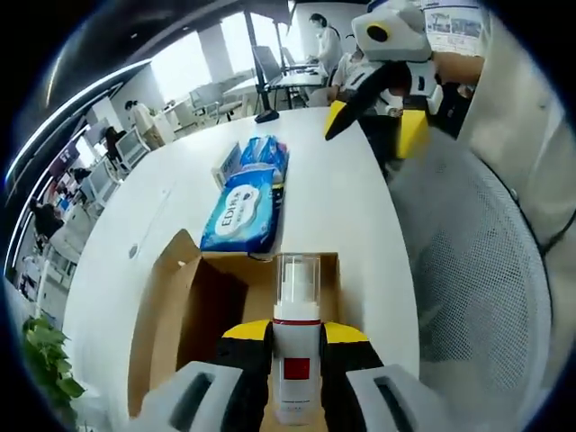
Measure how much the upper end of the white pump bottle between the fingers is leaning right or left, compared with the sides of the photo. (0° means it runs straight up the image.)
2 deg right
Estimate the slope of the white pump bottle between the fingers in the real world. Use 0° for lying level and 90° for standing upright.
16 deg
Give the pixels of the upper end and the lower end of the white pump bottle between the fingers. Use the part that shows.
(300, 254) and (293, 424)
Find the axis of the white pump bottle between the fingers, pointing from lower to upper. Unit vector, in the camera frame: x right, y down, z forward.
x=0.05, y=-0.91, z=0.41
